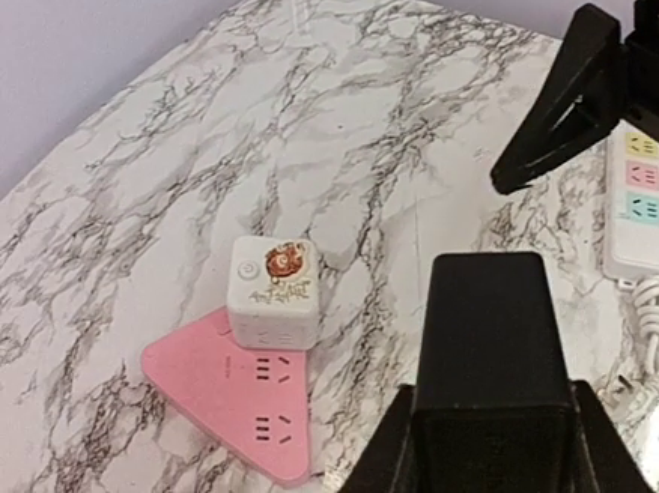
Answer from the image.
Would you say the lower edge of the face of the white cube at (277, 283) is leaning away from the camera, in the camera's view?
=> No
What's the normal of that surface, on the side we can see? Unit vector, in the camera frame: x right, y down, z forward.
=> (0.07, -0.56, -0.83)
